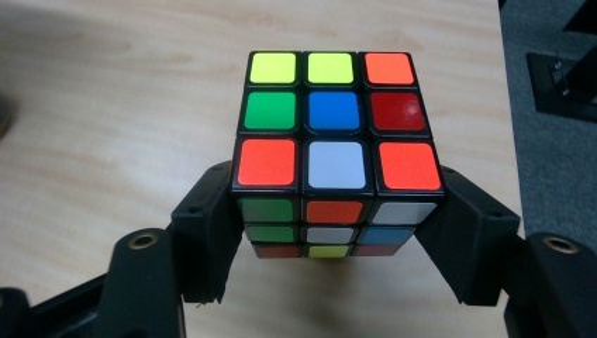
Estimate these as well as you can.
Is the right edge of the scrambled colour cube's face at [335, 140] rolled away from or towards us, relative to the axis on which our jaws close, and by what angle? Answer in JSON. {"direction": "towards", "degrees": 1}
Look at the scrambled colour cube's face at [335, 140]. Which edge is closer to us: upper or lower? Lower.
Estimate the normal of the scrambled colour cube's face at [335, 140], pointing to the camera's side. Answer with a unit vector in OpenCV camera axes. [-0.01, -0.45, -0.89]
